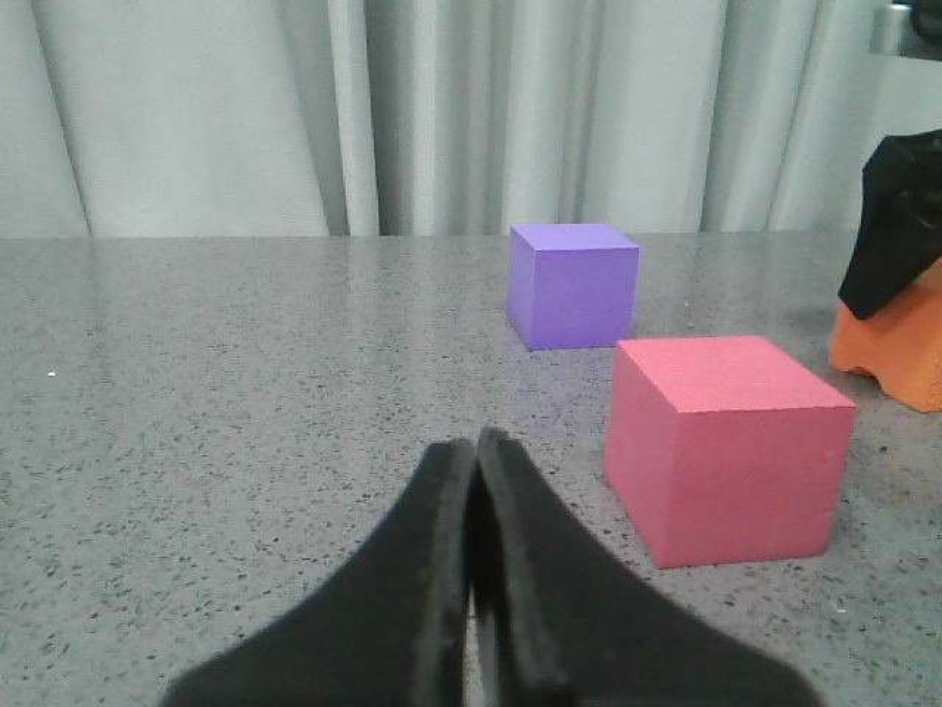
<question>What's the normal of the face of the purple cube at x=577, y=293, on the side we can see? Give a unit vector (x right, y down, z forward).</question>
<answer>x=0.17, y=0.40, z=-0.90</answer>
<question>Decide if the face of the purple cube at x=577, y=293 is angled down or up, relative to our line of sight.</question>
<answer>Down.</answer>
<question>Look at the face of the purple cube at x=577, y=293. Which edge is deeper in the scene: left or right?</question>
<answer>The right edge.</answer>
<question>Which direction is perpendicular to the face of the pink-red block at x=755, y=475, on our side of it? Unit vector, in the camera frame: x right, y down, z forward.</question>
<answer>x=0.12, y=0.40, z=-0.91</answer>
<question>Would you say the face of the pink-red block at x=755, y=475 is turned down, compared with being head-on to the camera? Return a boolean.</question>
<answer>True</answer>
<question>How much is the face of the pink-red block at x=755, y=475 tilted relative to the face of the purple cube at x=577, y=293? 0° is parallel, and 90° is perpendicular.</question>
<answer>3°.</answer>
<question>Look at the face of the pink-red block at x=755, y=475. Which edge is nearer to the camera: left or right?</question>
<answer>The left edge.</answer>
